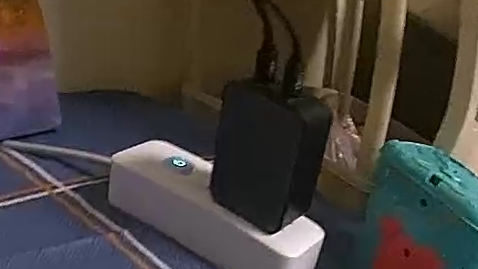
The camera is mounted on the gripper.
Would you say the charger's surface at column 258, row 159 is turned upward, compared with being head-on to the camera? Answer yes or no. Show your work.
Normal (right, down, forward): (-0.43, 0.26, -0.87)
Result: No
